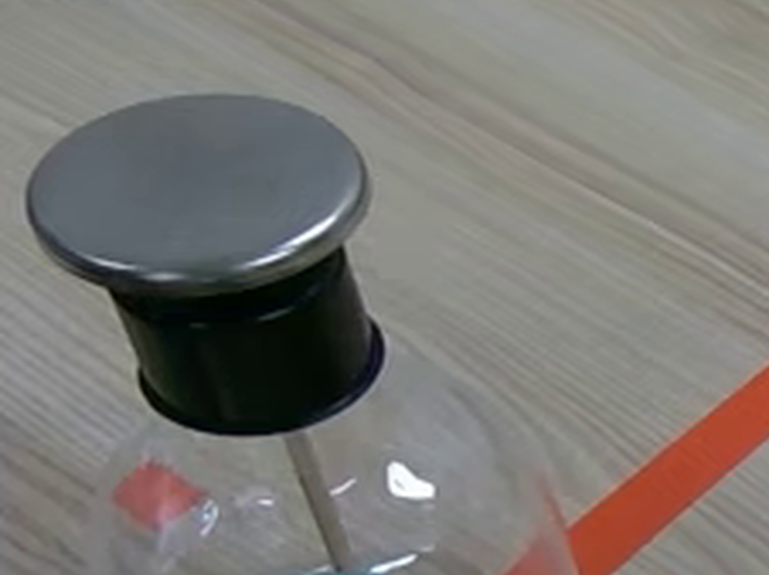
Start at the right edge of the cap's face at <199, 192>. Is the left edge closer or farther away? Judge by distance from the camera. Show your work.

Normal (right, down, forward): [-0.11, -0.71, -0.69]
Result: Farther away

